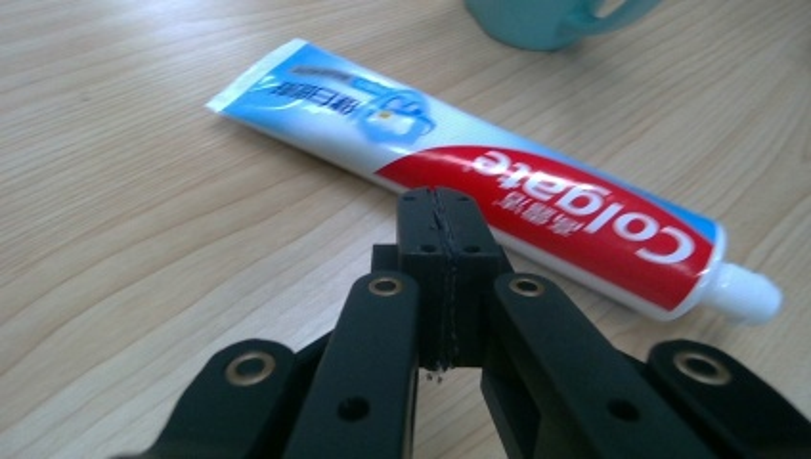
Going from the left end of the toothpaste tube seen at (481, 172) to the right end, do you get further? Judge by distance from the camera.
Nope
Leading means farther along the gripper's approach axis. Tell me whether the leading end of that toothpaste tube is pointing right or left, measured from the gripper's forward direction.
Left
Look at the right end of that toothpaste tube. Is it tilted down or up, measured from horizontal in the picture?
Down
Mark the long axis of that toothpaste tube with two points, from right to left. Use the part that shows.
(774, 312) and (225, 53)
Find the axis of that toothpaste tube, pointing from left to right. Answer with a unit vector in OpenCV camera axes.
x=0.85, y=0.46, z=-0.27
